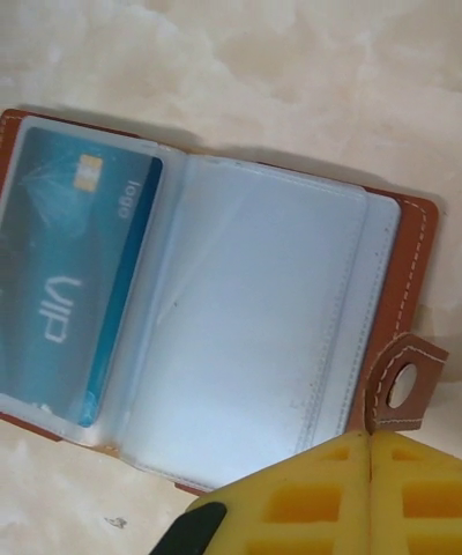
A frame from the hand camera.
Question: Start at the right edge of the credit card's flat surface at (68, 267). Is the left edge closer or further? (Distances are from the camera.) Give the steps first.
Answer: Normal (right, down, forward): x=-0.47, y=-0.05, z=-0.88
Result: further

